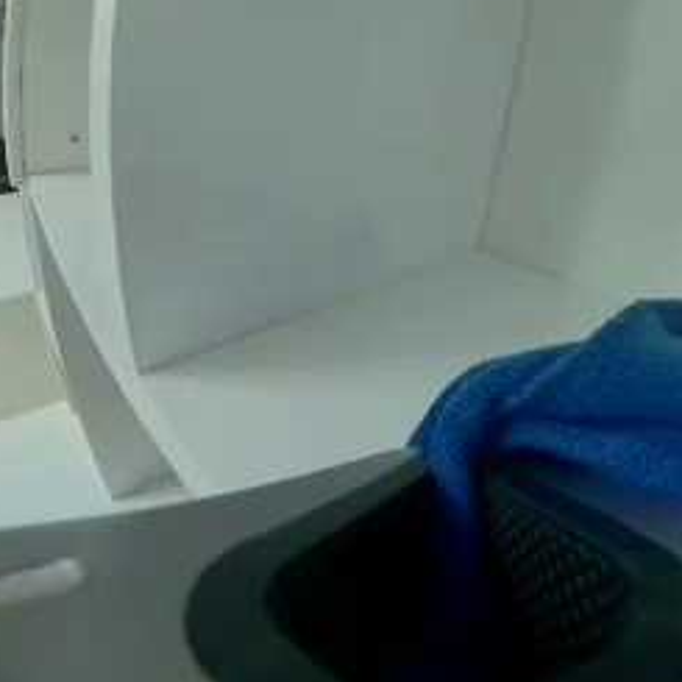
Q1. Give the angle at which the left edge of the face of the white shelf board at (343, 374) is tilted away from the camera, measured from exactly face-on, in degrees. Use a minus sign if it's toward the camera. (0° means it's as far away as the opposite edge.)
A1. -6

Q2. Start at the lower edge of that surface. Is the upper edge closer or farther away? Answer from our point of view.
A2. farther away

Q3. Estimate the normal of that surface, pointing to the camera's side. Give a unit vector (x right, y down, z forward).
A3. (0.07, -0.82, -0.57)

